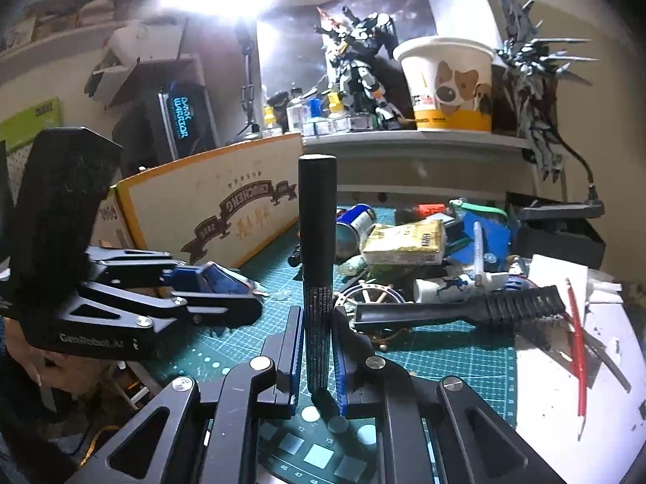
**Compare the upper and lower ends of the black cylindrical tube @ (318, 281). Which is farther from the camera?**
the lower end

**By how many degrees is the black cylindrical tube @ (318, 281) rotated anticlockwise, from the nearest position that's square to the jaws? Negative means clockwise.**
0

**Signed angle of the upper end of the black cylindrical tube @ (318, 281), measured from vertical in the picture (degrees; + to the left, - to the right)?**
0

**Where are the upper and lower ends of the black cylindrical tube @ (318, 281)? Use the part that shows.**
(318, 154) and (317, 407)

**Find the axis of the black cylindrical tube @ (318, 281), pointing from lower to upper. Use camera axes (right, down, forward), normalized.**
[0.01, -0.92, -0.38]

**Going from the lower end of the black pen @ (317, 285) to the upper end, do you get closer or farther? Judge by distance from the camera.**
closer

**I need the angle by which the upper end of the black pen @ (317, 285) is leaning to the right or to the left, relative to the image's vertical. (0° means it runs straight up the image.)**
0 deg

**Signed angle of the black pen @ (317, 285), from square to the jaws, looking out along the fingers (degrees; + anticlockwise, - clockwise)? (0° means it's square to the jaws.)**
1

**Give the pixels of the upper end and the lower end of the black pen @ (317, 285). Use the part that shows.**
(317, 154) and (317, 415)

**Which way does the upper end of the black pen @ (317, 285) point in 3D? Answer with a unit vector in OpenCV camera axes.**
[0.01, -0.92, -0.39]

